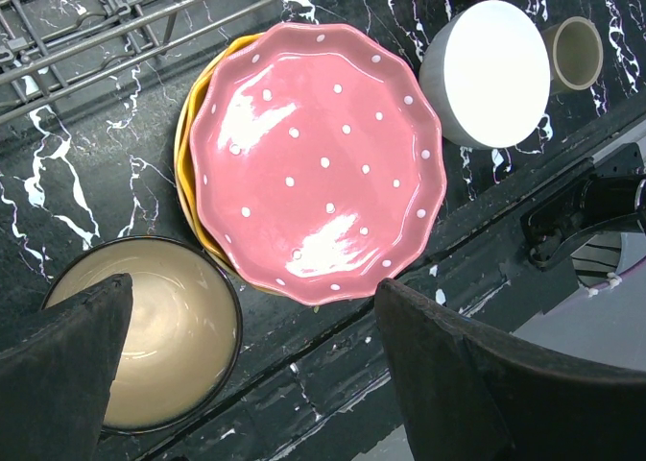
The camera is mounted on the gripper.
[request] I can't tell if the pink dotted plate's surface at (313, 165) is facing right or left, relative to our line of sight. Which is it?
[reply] right
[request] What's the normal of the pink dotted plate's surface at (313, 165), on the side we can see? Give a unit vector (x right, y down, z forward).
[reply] x=0.44, y=0.01, z=-0.90
